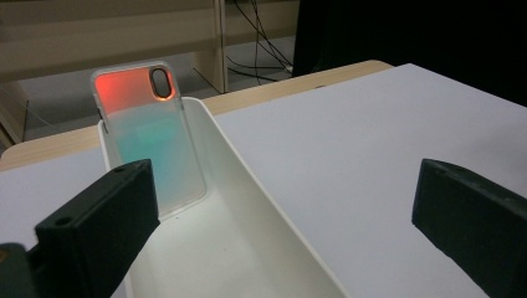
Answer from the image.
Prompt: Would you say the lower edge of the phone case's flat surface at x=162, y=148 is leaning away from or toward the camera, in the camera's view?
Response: Away from the camera.

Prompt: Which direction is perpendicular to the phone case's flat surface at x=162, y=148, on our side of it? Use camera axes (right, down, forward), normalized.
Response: x=0.47, y=0.15, z=-0.87

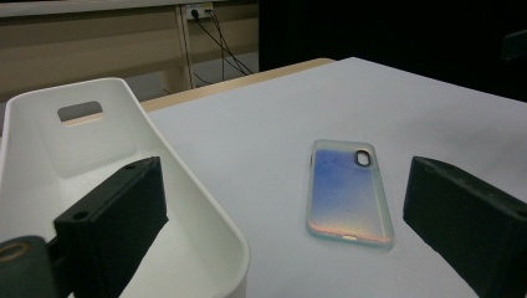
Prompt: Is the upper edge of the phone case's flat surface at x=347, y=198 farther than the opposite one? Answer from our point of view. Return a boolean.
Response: True

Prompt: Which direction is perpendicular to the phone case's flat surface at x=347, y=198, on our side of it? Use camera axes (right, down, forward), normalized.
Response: x=0.02, y=-0.83, z=-0.56

